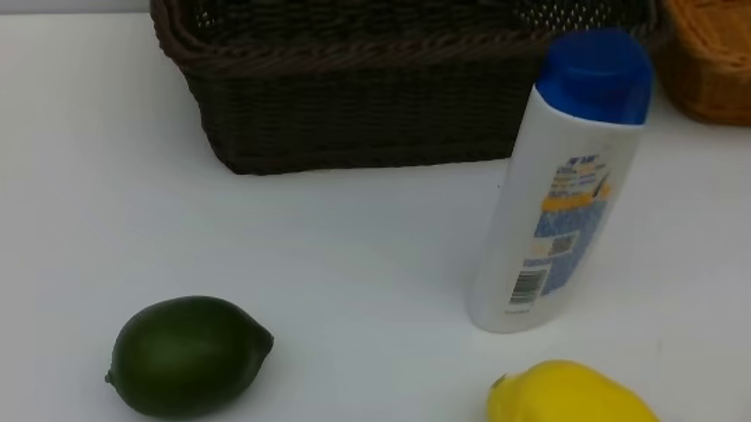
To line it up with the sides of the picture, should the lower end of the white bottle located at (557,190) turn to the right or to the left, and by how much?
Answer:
turn it 20° right
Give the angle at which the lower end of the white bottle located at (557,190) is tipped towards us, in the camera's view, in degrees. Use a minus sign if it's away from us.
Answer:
-43
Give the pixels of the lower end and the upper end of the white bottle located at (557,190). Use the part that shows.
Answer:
(503,335) and (616,30)
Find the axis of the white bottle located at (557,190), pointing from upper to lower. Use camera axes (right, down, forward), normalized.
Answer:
[-0.09, 0.70, 0.71]
